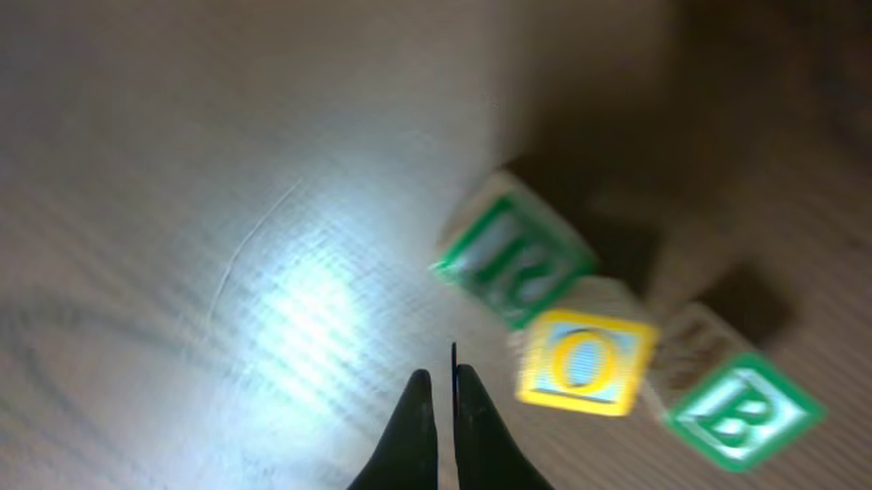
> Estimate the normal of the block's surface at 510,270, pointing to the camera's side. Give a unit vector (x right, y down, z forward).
(-0.08, 0.28, -0.96)
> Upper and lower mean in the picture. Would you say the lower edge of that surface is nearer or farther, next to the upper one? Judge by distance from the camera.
farther
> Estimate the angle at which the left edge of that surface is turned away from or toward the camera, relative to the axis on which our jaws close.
away by 5 degrees
